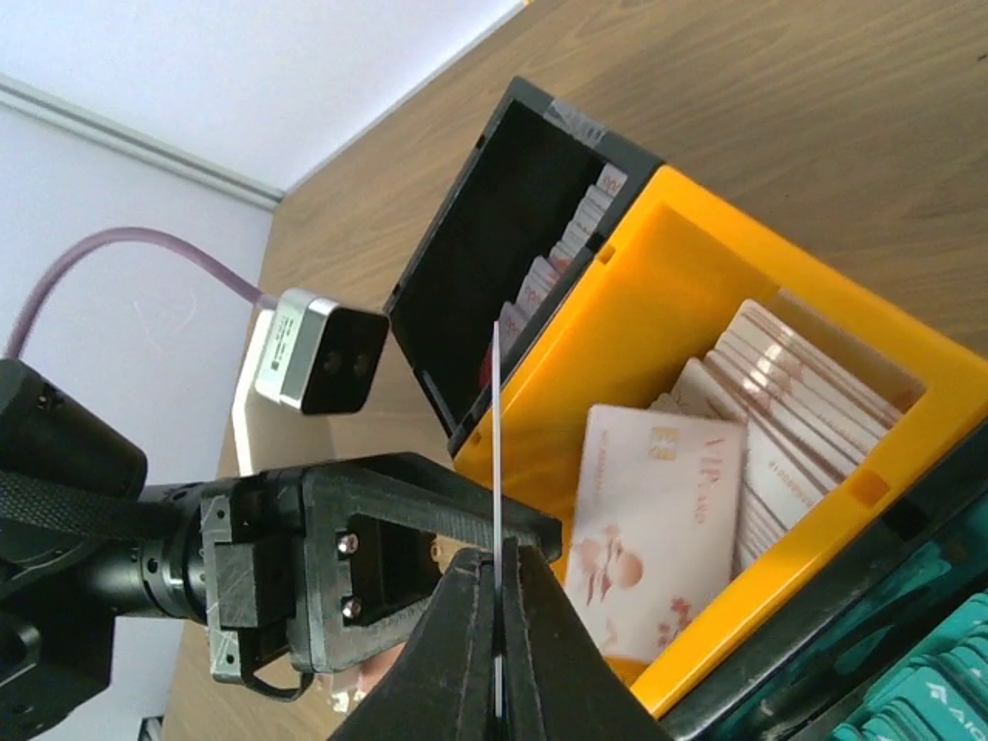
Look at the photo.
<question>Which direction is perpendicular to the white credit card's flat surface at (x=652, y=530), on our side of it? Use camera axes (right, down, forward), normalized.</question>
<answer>x=-0.41, y=-0.23, z=-0.88</answer>
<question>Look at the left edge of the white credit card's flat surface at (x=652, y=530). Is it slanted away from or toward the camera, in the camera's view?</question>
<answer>away</answer>
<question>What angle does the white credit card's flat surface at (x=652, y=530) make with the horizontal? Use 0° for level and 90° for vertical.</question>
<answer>26°</answer>
